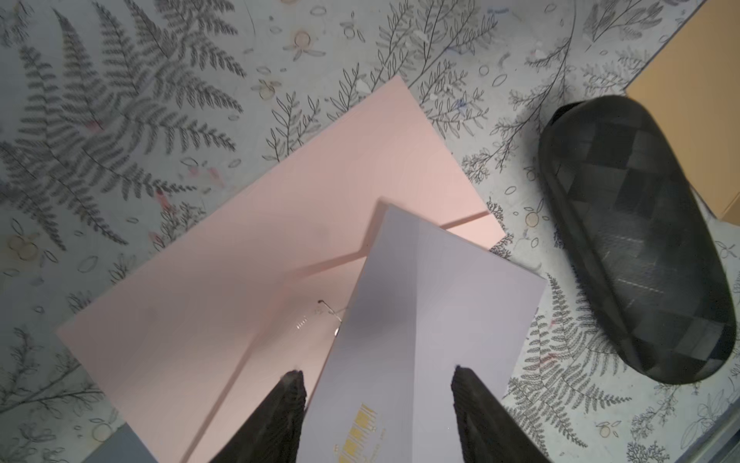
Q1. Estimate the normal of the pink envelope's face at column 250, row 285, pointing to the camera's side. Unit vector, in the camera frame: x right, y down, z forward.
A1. x=0.10, y=0.00, z=-0.99

